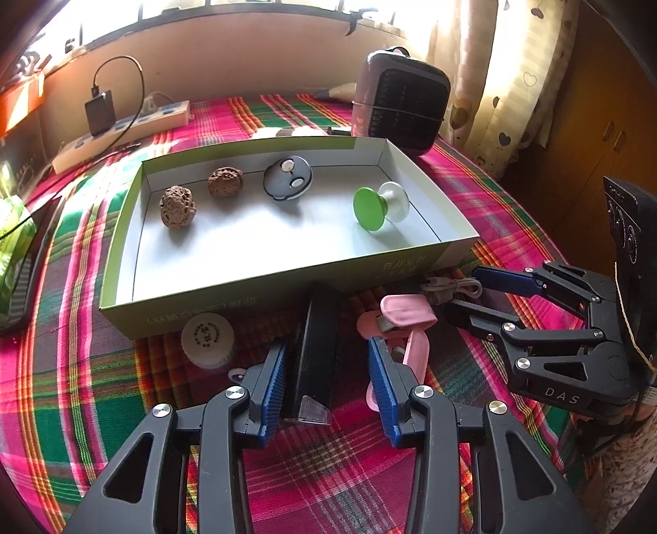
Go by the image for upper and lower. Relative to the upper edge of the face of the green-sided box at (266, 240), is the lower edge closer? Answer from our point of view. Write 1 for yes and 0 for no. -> 1
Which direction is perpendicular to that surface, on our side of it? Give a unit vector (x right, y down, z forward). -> x=0.18, y=-0.60, z=-0.78
